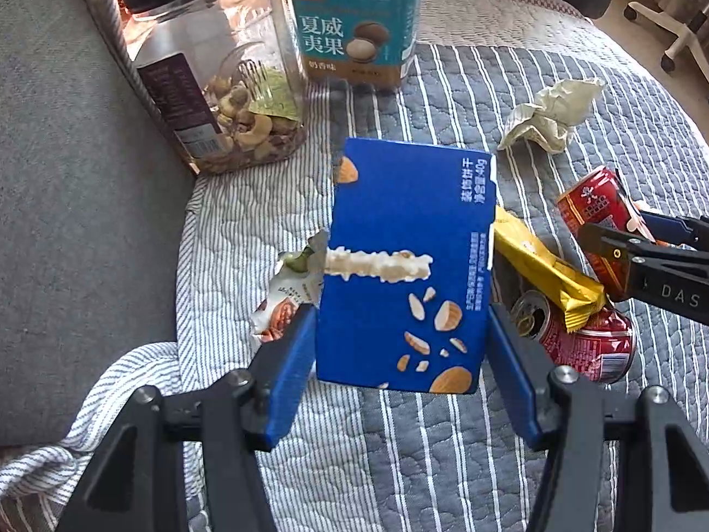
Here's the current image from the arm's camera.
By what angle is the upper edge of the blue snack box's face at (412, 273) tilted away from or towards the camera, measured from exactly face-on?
2° away from the camera
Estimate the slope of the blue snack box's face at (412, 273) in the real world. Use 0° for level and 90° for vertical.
12°
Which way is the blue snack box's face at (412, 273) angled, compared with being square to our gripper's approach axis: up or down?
Up
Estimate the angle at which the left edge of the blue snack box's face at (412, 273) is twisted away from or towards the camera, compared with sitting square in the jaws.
2° away from the camera
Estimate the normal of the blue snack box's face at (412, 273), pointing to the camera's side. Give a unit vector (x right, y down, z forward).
(-0.14, -0.06, -0.99)
